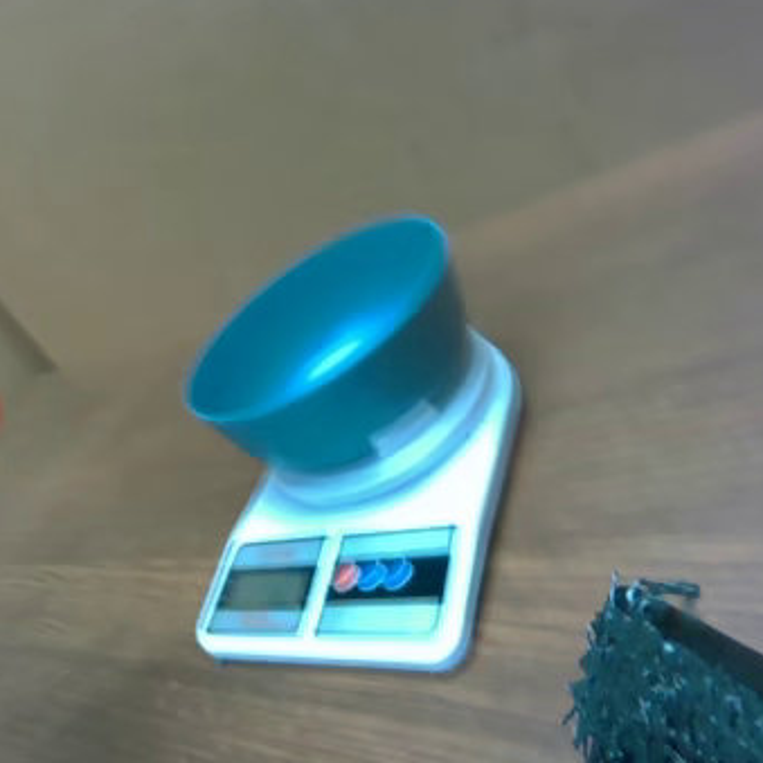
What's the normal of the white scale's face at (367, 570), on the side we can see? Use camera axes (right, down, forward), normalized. (-0.51, -0.66, -0.55)
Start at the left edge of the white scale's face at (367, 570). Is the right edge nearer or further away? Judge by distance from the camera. Nearer
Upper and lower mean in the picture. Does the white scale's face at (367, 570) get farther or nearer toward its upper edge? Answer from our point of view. Farther
